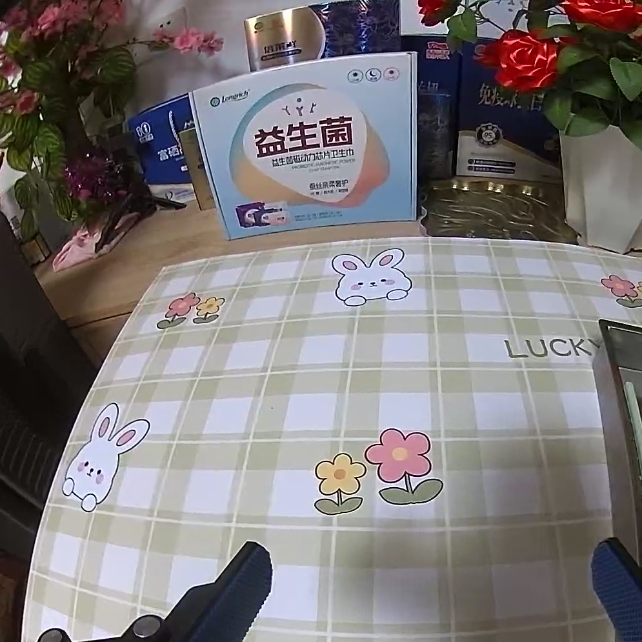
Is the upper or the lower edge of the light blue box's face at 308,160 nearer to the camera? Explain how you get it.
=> Normal (right, down, forward): x=-0.11, y=0.65, z=-0.75
Result: Upper
